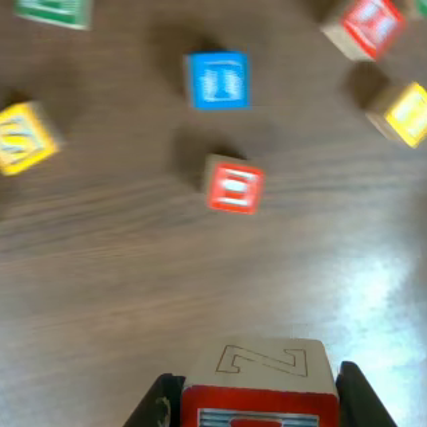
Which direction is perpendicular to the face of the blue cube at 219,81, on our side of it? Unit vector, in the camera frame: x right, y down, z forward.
x=0.17, y=0.32, z=-0.93
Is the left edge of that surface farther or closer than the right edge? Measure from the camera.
closer
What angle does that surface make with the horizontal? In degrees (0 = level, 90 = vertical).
1°
